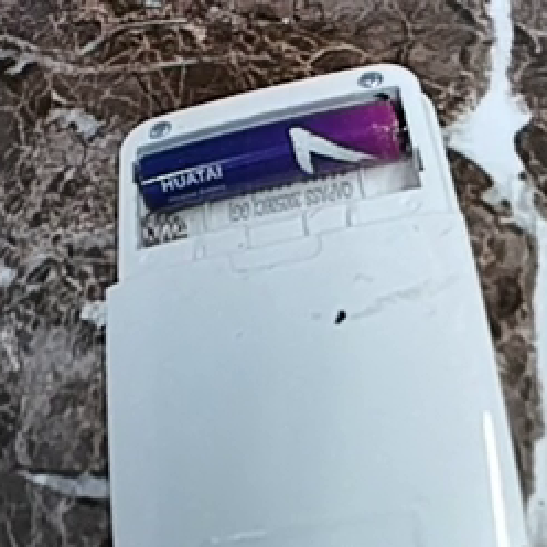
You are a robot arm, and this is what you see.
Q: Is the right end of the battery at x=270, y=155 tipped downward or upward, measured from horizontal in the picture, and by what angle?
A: up by 14 degrees
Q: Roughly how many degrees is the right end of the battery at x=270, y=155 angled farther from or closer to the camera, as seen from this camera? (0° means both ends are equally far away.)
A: closer by 7 degrees
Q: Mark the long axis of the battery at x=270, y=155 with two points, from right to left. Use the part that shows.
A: x=403, y=125 and x=139, y=193
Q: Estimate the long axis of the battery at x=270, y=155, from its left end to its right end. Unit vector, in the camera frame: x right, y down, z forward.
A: [0.96, -0.23, -0.15]
